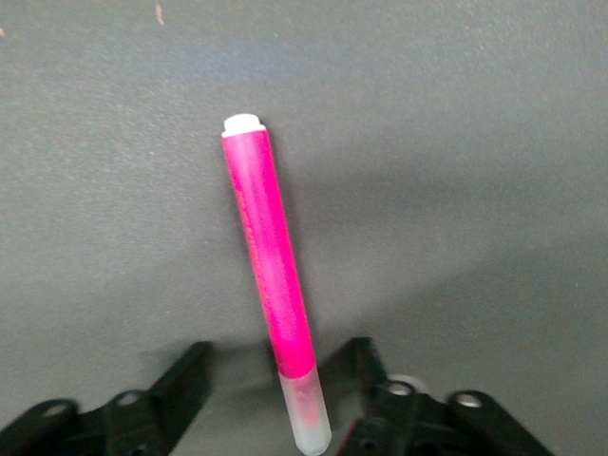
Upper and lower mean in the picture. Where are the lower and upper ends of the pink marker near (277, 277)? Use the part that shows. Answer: (317, 454) and (240, 114)
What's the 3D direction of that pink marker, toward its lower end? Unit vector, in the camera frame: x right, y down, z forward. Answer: (0.19, 0.95, 0.24)
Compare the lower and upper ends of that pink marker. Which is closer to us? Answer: The upper end
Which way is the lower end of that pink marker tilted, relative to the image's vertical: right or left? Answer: Right
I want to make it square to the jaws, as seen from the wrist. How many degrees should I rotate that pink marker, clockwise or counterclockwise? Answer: Turn it clockwise by 10°
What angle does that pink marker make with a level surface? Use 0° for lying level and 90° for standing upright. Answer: 3°
